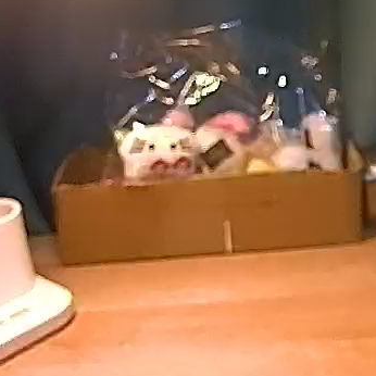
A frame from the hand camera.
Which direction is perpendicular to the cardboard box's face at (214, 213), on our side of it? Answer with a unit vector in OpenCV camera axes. x=-0.03, y=0.29, z=-0.96
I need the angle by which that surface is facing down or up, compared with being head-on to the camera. Down by 19°.
